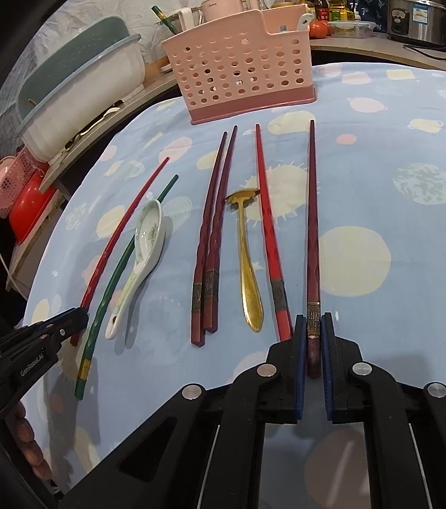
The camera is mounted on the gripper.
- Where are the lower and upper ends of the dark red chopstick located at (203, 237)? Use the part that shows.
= (196, 345) and (226, 131)
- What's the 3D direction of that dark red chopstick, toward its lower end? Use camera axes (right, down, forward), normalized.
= x=-0.05, y=0.82, z=-0.56
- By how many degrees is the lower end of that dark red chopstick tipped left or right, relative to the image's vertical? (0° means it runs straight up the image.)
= 8° left
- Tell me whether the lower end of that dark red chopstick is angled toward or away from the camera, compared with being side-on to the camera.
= Toward the camera
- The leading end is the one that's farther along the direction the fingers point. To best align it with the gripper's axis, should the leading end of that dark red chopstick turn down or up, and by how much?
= Turn it 44° down
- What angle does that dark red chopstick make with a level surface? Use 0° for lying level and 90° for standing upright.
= 1°
